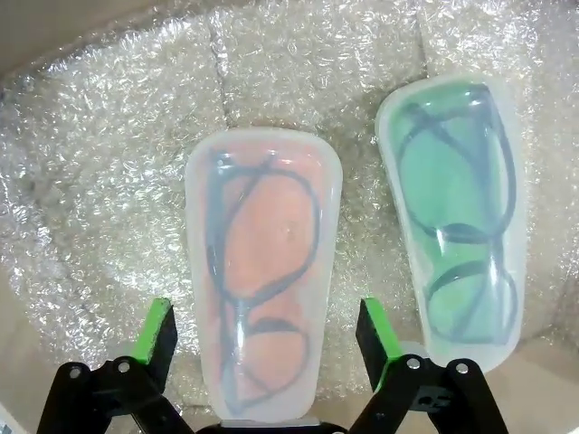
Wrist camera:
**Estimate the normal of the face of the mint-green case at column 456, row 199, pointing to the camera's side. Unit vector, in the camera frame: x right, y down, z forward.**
[-0.11, 0.31, -0.94]

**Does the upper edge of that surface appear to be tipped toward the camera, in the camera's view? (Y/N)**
Y

